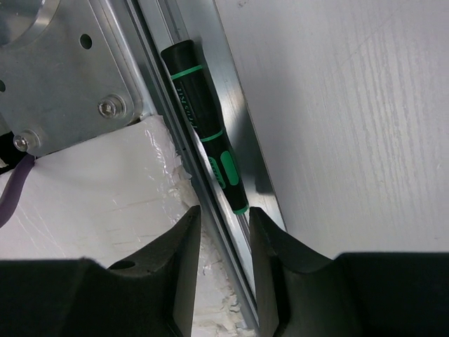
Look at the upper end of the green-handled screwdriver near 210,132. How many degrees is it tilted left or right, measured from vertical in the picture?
left by 22 degrees

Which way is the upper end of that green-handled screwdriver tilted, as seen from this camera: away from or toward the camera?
toward

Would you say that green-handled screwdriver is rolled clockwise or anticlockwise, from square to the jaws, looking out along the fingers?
anticlockwise

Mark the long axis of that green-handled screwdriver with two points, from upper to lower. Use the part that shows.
175,44 and 243,213

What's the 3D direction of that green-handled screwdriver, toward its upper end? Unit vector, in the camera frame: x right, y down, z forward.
(-0.35, -0.88, -0.32)

